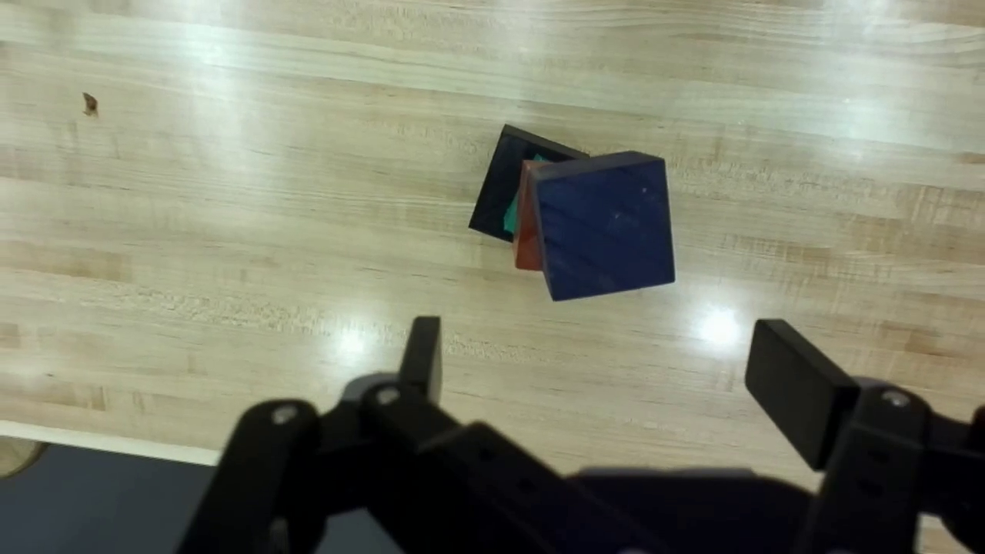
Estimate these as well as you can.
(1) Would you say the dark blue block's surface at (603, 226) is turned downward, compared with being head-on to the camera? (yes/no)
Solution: yes
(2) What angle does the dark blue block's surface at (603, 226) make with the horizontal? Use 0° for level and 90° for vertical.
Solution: 0 deg
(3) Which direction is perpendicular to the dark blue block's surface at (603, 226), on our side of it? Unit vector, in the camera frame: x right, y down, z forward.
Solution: [-0.08, 0.30, -0.95]
